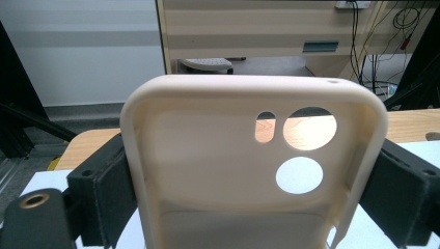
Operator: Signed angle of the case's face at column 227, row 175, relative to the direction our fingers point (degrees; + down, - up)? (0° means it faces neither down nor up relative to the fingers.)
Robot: 9
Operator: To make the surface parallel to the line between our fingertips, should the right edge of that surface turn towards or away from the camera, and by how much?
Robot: turn it 1° towards the camera
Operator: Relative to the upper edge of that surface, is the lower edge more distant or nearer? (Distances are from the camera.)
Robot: more distant
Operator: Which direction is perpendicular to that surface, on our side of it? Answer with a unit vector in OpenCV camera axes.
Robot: (0.02, 0.44, -0.90)
